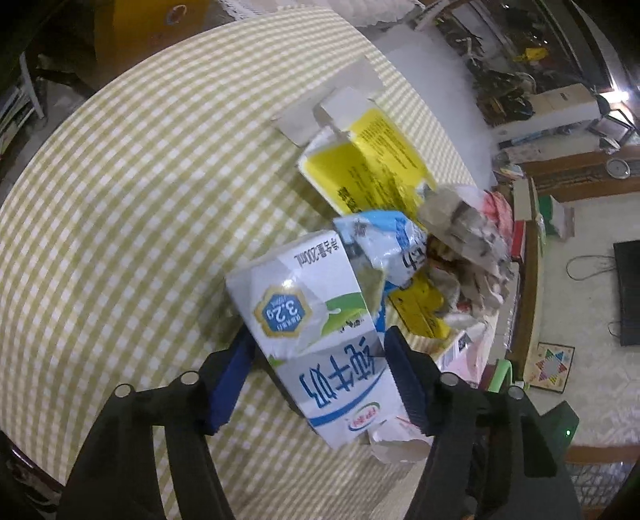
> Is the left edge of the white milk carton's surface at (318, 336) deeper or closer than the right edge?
Closer.
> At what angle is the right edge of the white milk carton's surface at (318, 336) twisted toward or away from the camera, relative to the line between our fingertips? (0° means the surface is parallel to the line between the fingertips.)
Away from the camera by 16°.
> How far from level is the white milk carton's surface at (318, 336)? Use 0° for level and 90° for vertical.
19°.
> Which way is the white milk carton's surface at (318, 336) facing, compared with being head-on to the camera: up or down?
Down.
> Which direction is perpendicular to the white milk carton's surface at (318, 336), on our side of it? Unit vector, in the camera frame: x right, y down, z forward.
x=0.28, y=0.08, z=-0.96
